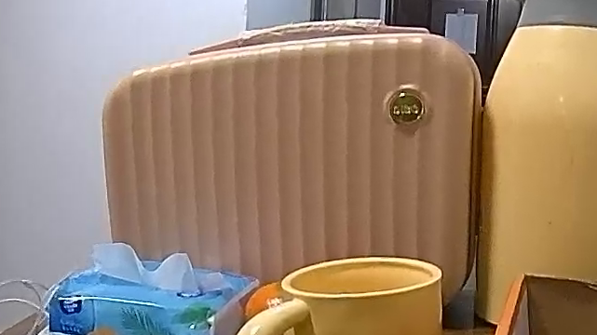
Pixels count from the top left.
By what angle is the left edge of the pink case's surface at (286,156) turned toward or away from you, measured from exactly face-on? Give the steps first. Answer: Normal (right, down, forward): x=-0.28, y=0.07, z=-0.96
Result: 17° away
